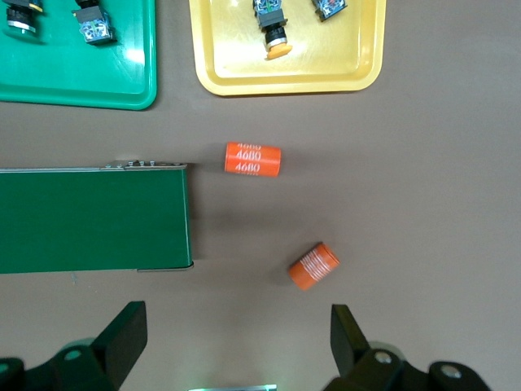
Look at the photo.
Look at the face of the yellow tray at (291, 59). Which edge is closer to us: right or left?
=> left
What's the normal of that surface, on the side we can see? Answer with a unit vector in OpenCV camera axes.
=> x=0.07, y=0.28, z=-0.96
